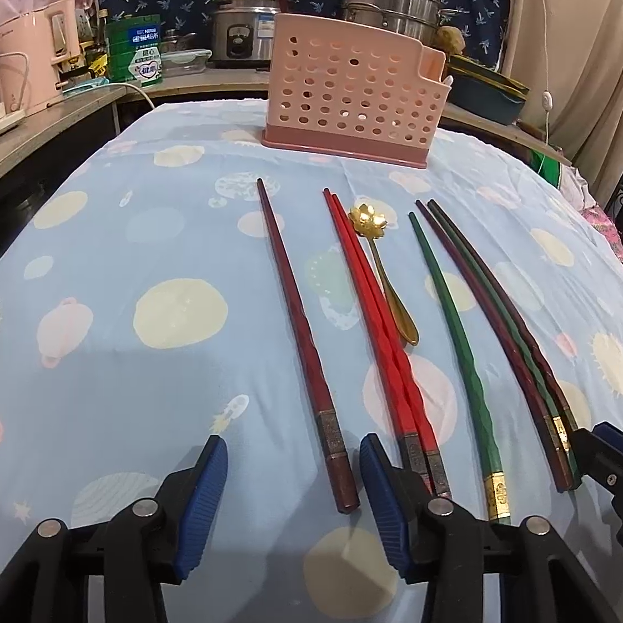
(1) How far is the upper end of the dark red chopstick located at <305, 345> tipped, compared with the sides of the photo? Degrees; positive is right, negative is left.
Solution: -15
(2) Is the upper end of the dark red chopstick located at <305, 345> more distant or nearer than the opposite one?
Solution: More distant.
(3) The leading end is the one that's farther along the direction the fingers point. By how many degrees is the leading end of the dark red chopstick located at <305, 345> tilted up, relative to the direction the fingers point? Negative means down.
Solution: 39
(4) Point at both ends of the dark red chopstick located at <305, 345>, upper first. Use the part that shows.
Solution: <258, 179> and <350, 512>
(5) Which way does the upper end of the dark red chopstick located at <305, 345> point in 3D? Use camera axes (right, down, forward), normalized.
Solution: [-0.23, -0.73, 0.64]
